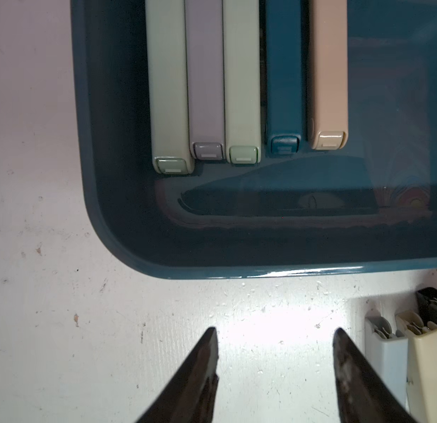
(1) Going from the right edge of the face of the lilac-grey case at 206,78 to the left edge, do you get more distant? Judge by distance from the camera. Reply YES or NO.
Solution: YES
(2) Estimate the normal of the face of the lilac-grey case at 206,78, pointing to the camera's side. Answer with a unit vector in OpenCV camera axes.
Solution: [-0.16, 0.06, -0.99]
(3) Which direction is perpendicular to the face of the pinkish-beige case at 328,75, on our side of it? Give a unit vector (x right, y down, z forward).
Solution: [-0.10, 0.05, -0.99]
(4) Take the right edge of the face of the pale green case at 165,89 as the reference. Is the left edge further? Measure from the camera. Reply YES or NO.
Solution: YES
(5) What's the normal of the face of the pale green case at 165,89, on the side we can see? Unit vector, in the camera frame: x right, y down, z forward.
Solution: [-0.08, 0.06, -1.00]
